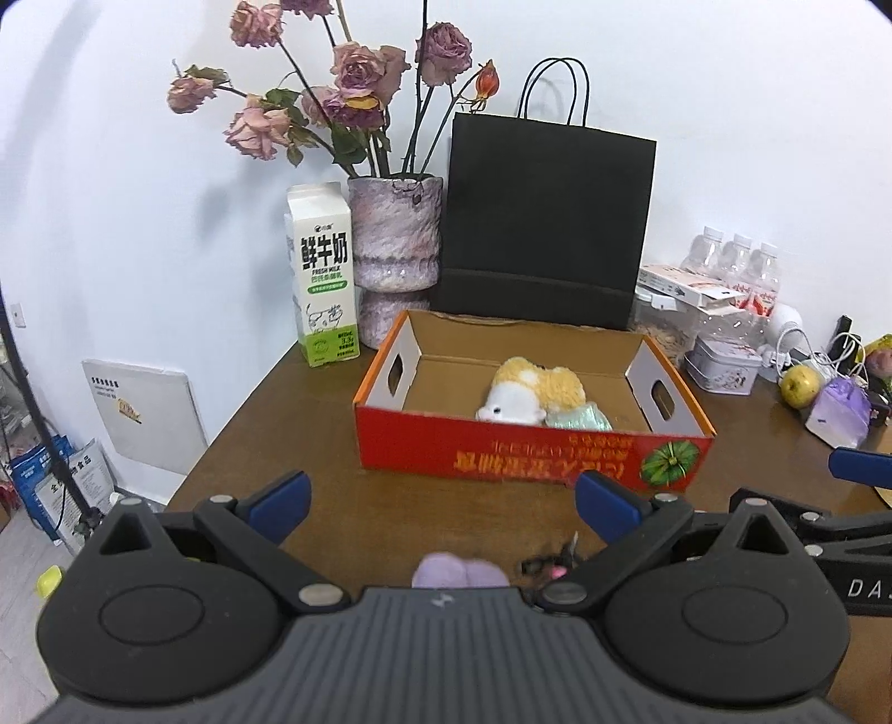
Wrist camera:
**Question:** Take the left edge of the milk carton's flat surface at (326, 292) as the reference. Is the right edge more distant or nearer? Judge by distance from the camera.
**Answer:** More distant

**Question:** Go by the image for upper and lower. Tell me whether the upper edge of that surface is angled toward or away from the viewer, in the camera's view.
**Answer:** Toward the viewer

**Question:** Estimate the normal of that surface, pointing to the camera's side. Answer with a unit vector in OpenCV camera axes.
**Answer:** (0.49, 0.42, -0.76)

